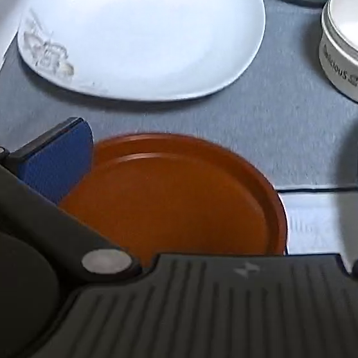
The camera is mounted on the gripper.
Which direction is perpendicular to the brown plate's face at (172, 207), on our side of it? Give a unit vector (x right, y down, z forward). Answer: x=0.00, y=-0.57, z=-0.82
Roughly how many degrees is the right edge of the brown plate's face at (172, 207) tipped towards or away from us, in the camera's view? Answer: towards by 1°
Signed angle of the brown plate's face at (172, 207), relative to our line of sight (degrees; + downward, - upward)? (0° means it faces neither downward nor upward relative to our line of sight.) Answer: -31
